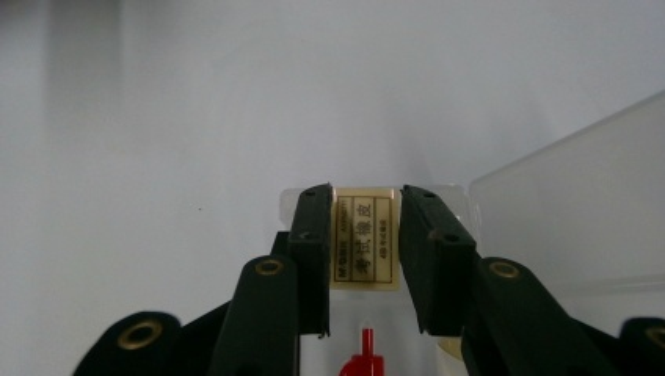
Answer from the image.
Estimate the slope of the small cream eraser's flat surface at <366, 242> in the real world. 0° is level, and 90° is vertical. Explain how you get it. Normal (right, down, forward): x=0.01, y=-0.06, z=-1.00
Up: x=-0.02, y=-0.37, z=-0.93
Result: 18°
